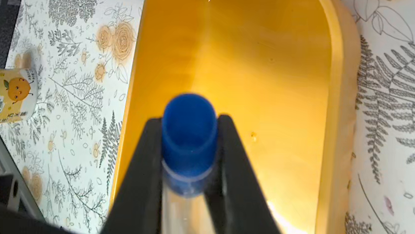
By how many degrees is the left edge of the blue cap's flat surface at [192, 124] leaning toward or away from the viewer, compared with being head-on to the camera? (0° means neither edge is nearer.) 6 degrees away from the viewer
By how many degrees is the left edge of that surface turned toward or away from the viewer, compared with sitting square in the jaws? 8 degrees away from the viewer
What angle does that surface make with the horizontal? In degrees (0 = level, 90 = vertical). 38 degrees
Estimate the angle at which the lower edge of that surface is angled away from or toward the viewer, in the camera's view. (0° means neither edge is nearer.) 2 degrees toward the viewer
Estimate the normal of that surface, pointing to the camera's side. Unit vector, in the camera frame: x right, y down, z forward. (-0.07, -0.06, -1.00)
